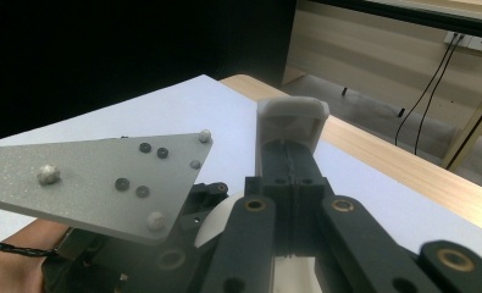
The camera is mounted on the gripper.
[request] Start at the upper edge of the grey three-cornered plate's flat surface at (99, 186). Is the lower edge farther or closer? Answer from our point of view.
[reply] closer
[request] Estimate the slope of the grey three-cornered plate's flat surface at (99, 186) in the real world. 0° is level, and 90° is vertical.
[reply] 20°
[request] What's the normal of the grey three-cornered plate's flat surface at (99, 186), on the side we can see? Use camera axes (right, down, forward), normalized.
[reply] [0.35, -0.73, -0.59]
